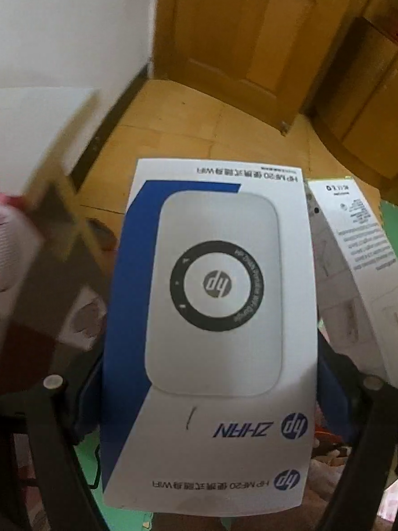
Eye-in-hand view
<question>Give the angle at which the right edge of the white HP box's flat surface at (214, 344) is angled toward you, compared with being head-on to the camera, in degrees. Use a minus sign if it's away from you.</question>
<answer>-4</answer>
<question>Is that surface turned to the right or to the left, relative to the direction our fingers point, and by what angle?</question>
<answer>To the right by 3 deg</answer>
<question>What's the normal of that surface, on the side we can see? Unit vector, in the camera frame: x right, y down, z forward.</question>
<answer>[0.02, -0.32, -0.95]</answer>
